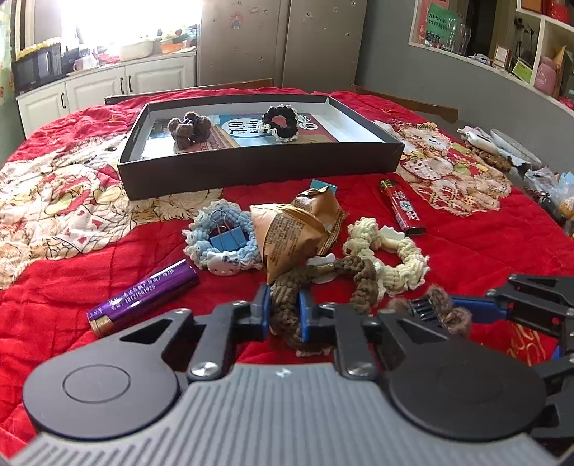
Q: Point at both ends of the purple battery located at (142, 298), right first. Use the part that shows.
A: (193, 267) and (92, 329)
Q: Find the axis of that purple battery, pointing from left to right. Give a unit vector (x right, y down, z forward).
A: (0.68, -0.45, 0.58)
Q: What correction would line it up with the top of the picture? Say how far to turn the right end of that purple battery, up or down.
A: Turn it down by 31 deg.
